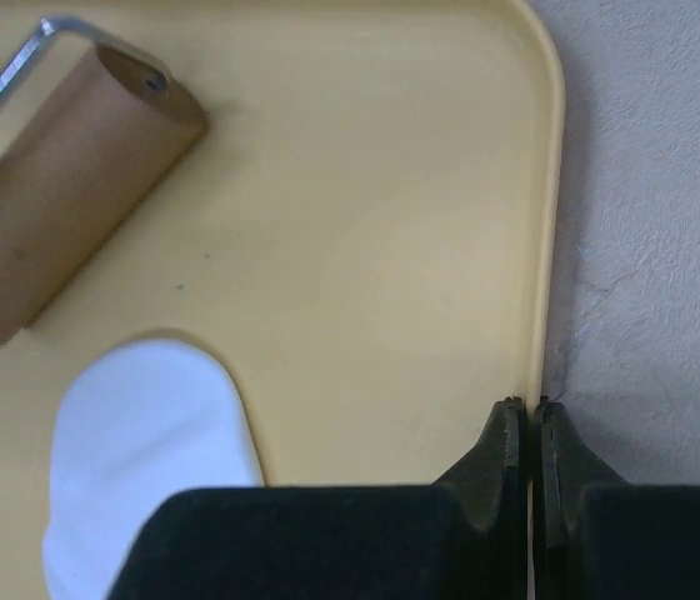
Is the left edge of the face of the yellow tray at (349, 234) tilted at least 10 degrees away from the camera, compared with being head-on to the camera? Yes
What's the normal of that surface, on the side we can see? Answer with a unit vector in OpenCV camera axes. (-0.50, 0.07, -0.87)
